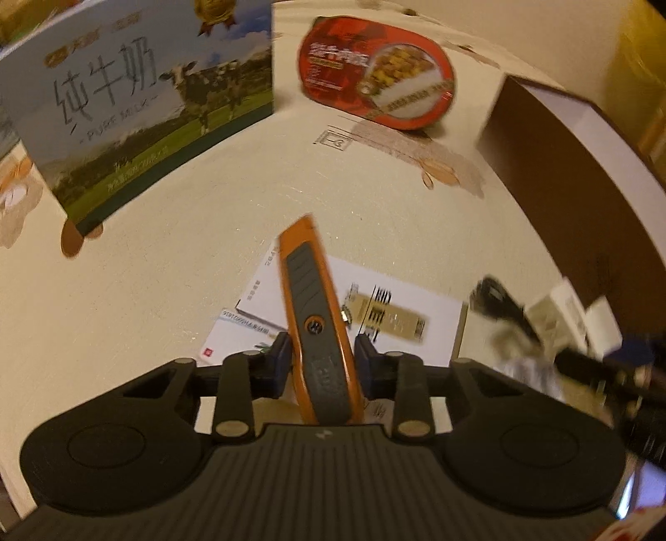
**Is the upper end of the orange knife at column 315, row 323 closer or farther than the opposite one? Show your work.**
Ends: upper column 293, row 218; lower column 339, row 427
Axis, lower to upper (right, down, forward): x=-0.22, y=-0.80, z=0.56
Result: farther

